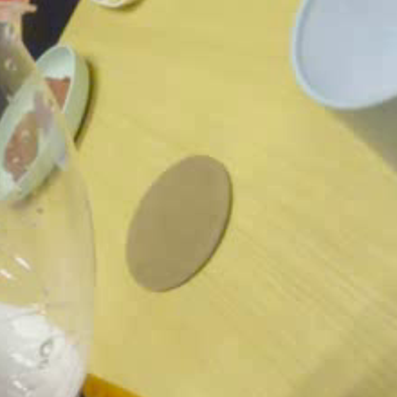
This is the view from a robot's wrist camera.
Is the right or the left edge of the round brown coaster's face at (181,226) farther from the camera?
left
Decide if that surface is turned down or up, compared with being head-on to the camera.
up
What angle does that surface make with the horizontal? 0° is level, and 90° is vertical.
0°
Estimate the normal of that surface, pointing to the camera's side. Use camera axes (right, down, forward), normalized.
[-0.72, -0.36, -0.59]
